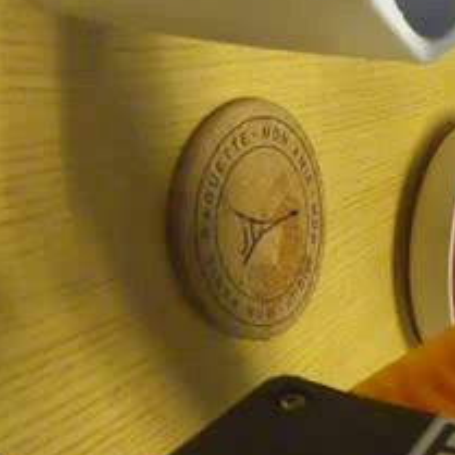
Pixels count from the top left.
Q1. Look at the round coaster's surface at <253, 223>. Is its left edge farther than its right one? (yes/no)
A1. no

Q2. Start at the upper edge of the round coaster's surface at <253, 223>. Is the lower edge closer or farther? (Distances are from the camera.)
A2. farther

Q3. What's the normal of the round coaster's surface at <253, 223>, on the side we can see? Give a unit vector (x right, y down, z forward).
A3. x=0.78, y=0.17, z=-0.60

